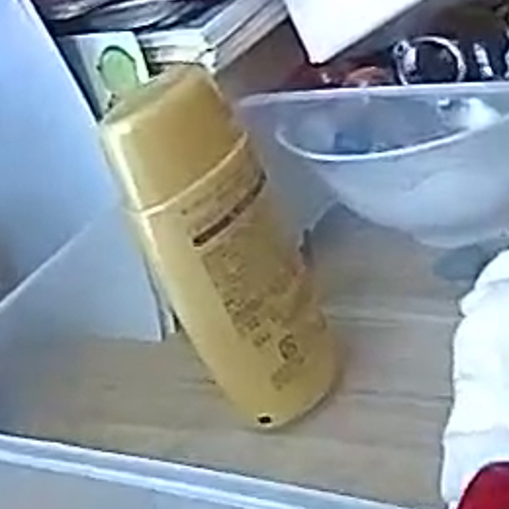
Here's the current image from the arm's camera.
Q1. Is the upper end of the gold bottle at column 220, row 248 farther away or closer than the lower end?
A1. closer

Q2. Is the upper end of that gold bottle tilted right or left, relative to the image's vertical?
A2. left

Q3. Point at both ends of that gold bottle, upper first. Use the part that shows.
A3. column 137, row 81 and column 305, row 416

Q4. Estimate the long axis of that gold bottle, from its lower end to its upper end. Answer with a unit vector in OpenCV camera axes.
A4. x=-0.40, y=-0.82, z=-0.40

